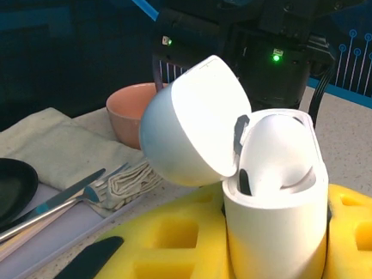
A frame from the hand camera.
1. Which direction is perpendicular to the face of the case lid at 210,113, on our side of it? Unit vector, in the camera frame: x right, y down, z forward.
x=0.78, y=-0.41, z=-0.47
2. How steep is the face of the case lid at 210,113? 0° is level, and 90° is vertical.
55°
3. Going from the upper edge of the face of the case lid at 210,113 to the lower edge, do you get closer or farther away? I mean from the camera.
closer
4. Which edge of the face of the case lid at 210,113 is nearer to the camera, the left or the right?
left
